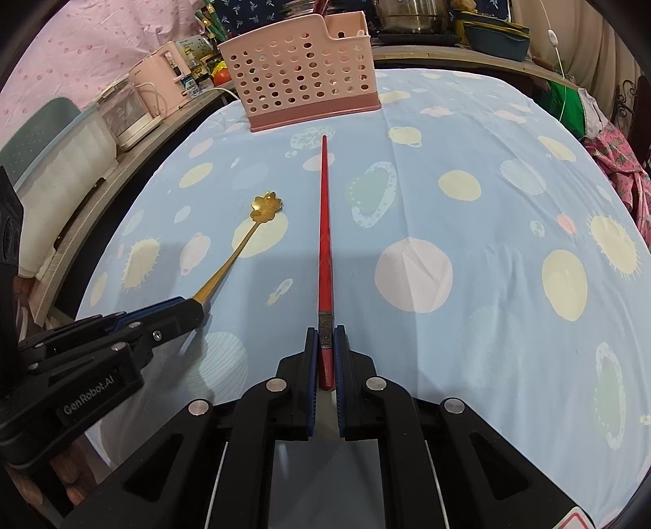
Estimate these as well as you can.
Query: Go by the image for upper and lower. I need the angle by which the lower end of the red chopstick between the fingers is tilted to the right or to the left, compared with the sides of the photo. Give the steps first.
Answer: Ends: lower [326, 391]; upper [324, 135]
Result: Right by 1 degree
